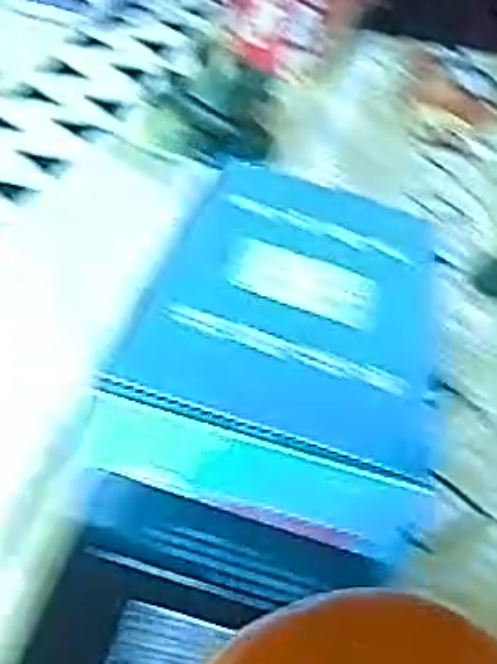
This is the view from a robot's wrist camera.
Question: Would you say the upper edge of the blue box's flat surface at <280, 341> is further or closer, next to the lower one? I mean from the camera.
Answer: further

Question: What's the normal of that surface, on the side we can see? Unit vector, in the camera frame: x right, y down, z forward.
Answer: (0.26, -0.84, -0.47)

